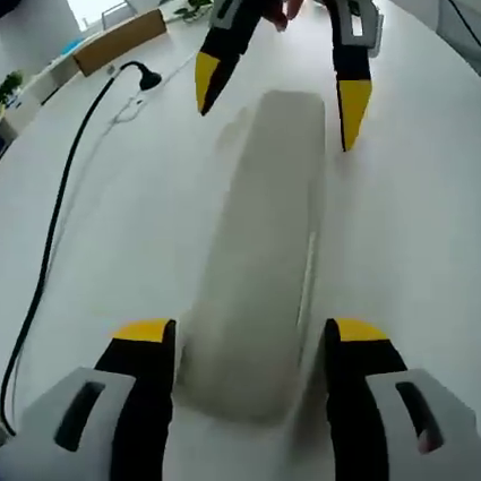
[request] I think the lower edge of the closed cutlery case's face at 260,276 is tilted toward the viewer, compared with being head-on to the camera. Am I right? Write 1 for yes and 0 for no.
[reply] 1
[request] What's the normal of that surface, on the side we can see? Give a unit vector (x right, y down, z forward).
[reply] (-0.21, -0.42, -0.89)
